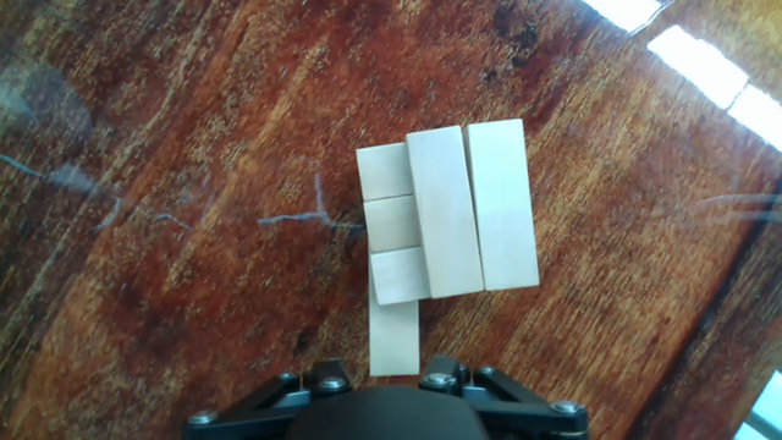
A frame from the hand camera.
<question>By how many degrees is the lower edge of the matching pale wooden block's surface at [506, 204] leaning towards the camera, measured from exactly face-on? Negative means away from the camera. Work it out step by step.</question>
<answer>Normal (right, down, forward): (0.01, 0.03, -1.00)
Result: 0</answer>
